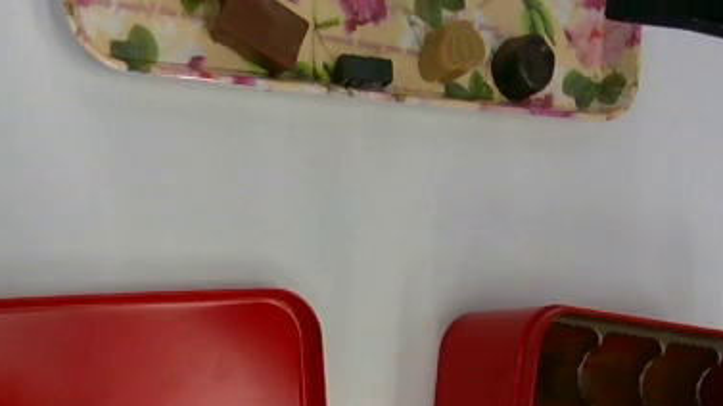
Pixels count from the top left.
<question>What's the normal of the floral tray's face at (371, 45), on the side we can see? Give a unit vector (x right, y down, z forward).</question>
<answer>x=0.55, y=-0.17, z=-0.82</answer>
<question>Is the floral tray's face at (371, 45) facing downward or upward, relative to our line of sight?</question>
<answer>Up</answer>
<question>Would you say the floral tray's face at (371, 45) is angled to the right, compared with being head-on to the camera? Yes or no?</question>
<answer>Yes</answer>
